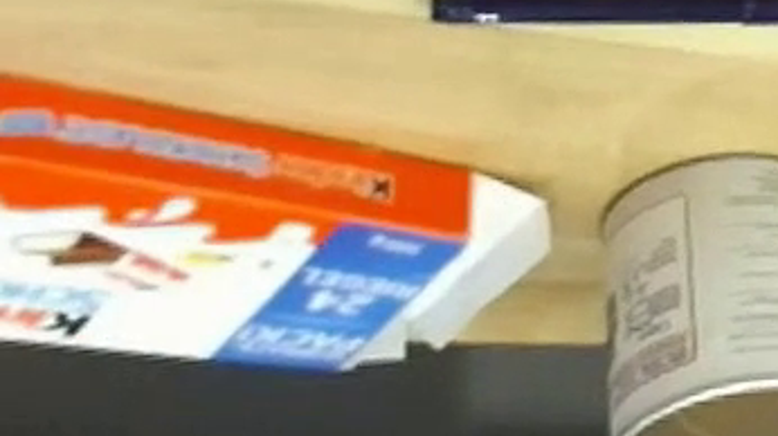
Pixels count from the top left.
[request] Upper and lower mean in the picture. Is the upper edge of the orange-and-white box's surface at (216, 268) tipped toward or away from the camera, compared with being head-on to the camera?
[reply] toward
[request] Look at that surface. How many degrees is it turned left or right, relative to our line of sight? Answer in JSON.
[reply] {"direction": "none", "degrees": 0}
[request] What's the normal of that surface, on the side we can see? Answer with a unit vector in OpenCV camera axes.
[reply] [0.04, 0.81, -0.58]
